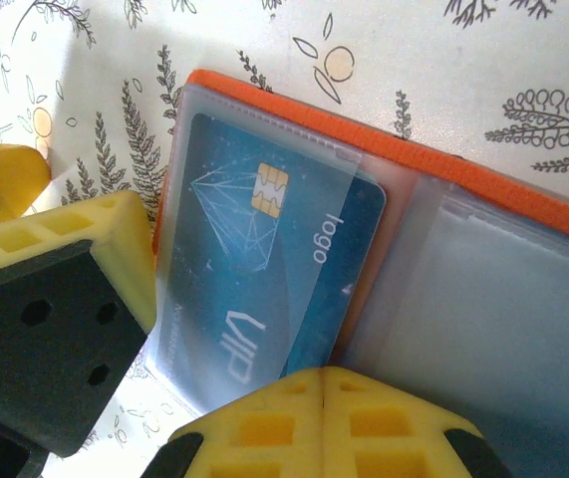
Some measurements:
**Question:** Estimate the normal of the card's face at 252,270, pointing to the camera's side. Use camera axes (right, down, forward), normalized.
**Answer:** x=-0.57, y=0.21, z=-0.80

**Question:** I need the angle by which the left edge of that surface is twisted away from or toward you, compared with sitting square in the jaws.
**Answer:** 30° away.

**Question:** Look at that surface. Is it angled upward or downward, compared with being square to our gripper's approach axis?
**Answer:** Up.

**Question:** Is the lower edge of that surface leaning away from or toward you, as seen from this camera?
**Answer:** Away.

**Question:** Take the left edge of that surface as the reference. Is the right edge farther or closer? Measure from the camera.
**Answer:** Closer.

